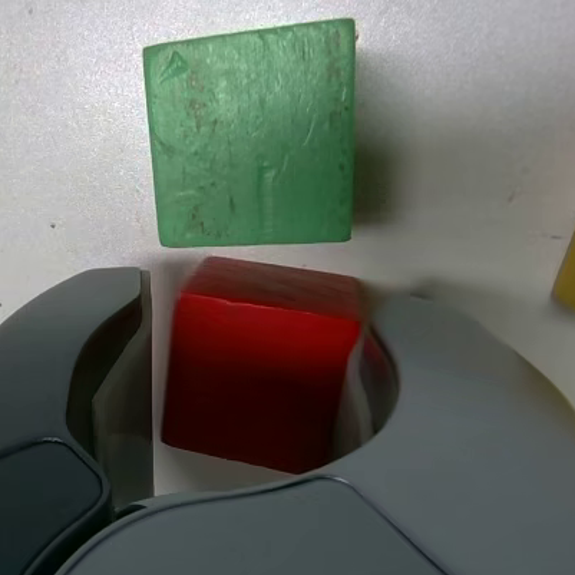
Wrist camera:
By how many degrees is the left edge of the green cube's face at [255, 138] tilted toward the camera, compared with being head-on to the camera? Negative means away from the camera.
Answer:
-6
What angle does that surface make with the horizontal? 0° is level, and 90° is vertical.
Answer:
2 degrees
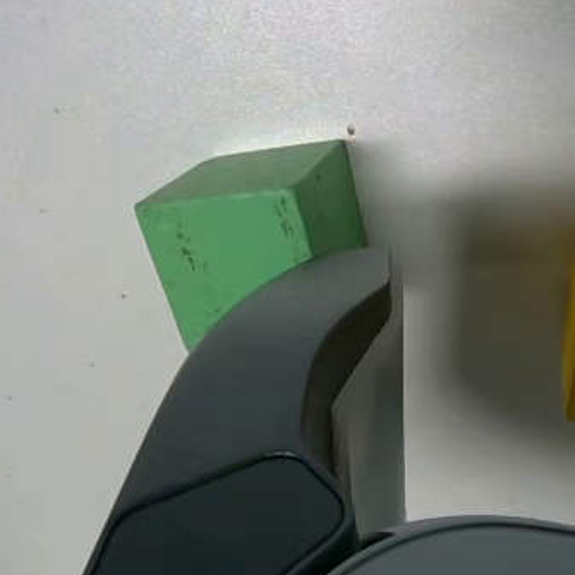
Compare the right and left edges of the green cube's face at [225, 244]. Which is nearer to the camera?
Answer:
the right edge
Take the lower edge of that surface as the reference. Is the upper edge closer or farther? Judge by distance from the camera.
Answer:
closer
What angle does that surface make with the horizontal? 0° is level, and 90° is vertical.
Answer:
2 degrees
